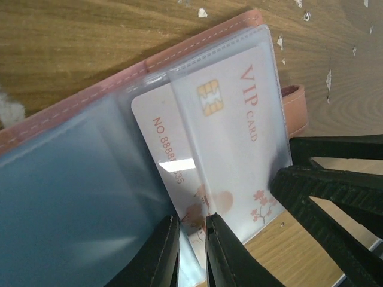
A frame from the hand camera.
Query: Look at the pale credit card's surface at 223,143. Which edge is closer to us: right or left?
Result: left
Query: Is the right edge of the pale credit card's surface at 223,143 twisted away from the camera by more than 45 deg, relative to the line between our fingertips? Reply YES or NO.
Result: NO
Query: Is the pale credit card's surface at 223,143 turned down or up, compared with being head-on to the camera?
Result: down
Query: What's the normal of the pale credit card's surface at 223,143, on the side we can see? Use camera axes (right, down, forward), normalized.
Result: x=0.49, y=0.26, z=-0.83
